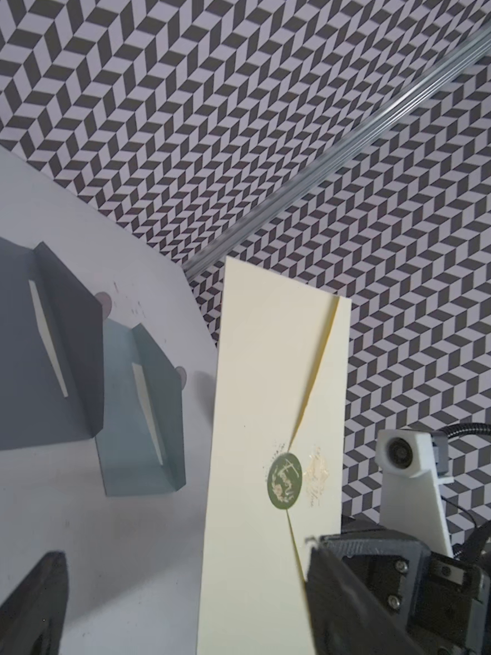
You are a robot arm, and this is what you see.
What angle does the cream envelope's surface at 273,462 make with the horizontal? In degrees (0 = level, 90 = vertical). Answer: 44 deg.
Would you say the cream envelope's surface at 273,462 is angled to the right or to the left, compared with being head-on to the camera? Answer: Right.
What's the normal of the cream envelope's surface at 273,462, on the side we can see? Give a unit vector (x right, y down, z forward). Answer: (0.62, -0.08, -0.78)
